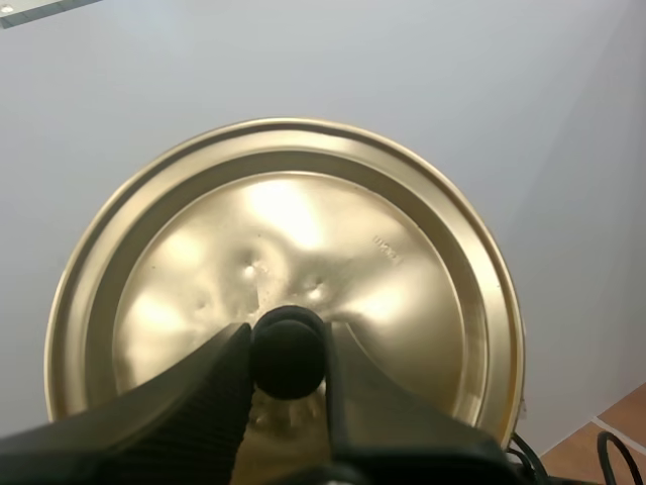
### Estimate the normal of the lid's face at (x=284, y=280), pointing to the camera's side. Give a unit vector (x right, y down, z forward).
(-0.03, -0.07, -1.00)

